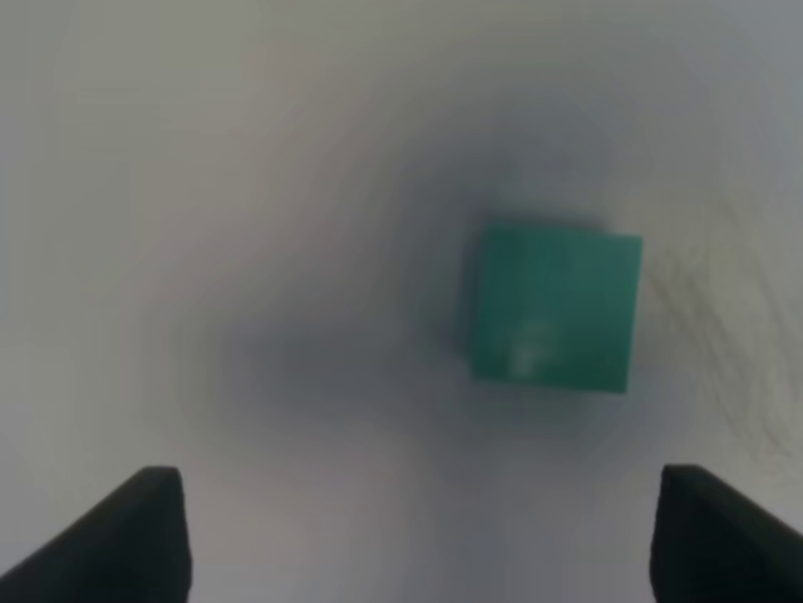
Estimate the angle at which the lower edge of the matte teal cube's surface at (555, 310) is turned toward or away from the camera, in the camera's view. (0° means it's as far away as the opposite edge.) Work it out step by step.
Normal (right, down, forward): (-0.13, 0.01, -0.99)
Result: away by 2 degrees
